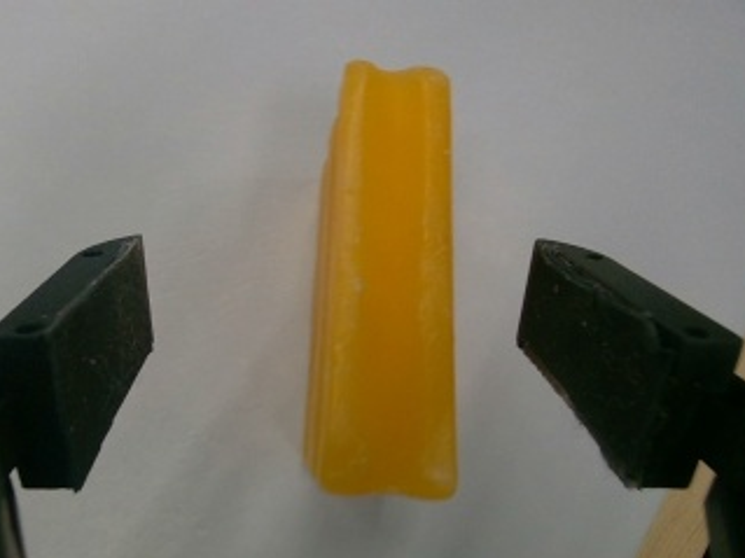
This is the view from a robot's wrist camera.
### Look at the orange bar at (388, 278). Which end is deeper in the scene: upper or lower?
The upper end

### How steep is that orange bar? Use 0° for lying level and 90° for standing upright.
2 degrees

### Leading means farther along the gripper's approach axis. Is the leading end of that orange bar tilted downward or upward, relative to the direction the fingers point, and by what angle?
Upward by 59 degrees

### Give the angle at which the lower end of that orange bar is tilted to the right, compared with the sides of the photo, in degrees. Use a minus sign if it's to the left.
1

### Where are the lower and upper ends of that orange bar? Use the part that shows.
(390, 496) and (385, 60)

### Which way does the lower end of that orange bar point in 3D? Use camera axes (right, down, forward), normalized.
x=0.00, y=0.97, z=-0.24

